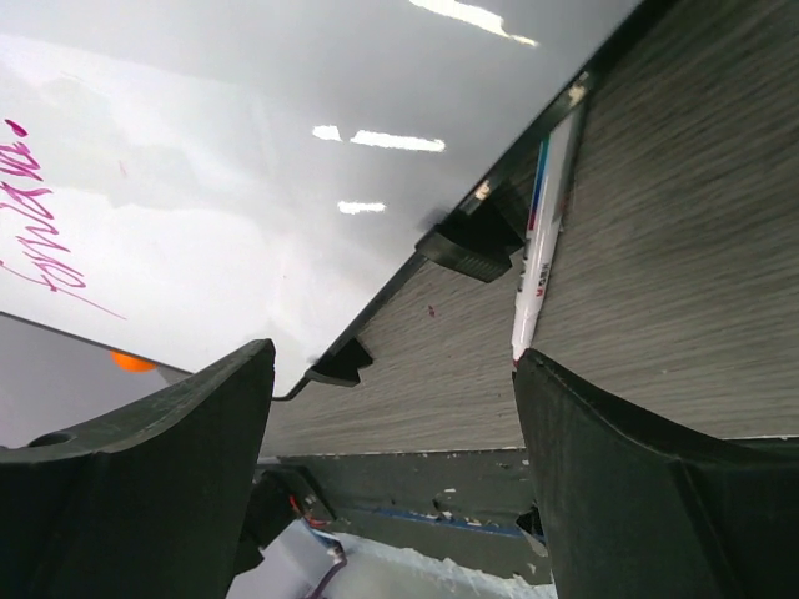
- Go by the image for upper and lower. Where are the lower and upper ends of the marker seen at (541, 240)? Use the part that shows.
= (516, 366) and (566, 103)
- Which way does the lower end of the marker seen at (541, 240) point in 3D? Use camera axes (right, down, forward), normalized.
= (0.03, 0.74, 0.67)
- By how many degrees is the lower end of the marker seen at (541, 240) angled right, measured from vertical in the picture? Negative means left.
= -11
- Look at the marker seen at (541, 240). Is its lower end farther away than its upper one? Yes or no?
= Yes
